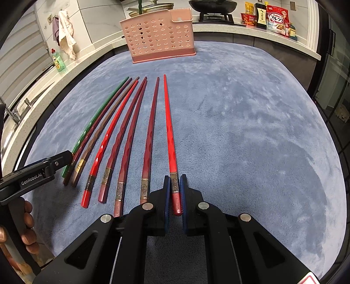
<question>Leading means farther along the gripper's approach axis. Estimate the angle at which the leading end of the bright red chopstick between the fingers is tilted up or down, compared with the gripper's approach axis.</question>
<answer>up by 40 deg</answer>
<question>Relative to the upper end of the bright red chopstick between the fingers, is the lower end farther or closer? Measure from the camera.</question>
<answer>closer</answer>
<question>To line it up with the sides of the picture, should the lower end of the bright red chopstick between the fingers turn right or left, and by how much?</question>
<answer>turn it left by 5 deg</answer>
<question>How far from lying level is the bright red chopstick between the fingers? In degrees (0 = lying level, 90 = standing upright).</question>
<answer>1 deg</answer>
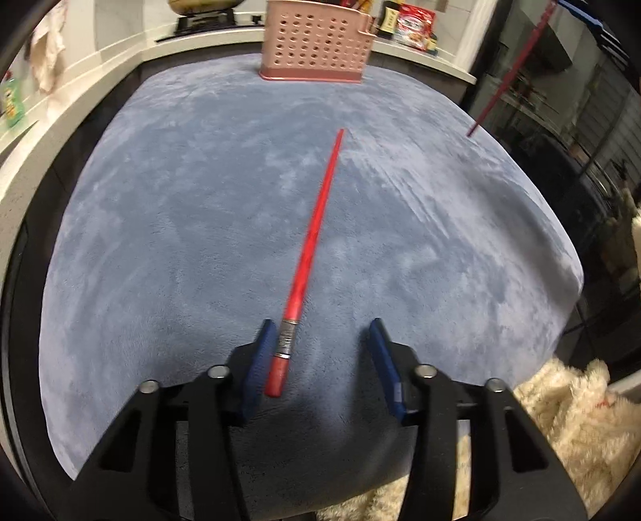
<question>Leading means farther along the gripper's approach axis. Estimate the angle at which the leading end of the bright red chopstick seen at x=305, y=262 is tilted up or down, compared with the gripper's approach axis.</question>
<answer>up by 42 deg</answer>
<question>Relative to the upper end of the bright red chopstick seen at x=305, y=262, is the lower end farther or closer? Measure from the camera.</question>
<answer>closer</answer>
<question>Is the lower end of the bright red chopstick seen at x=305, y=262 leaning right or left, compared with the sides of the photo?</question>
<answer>left</answer>
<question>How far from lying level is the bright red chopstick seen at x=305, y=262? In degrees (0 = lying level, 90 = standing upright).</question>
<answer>0 deg</answer>
